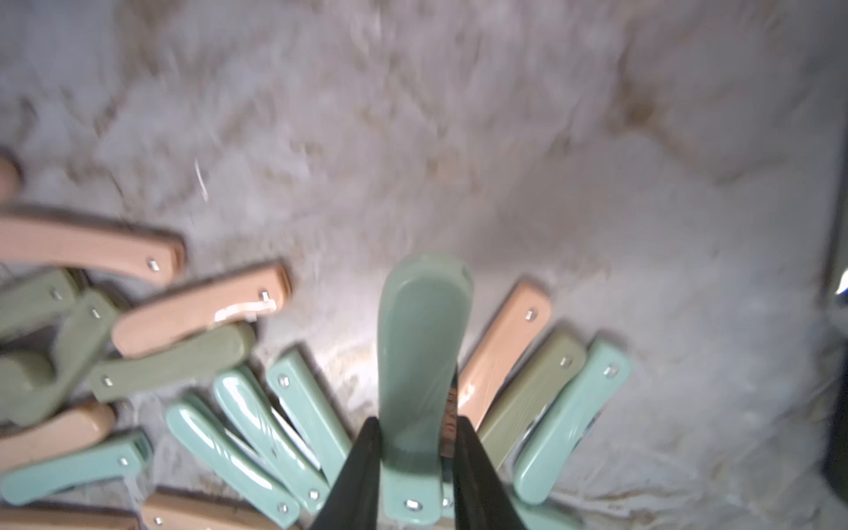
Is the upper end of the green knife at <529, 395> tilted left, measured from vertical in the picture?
No
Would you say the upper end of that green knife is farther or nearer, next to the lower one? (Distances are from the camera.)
Nearer
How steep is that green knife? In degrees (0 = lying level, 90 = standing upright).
1°
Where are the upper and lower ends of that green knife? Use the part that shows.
<574, 339> and <482, 452>
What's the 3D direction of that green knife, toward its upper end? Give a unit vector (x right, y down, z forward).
x=0.58, y=-0.80, z=-0.16
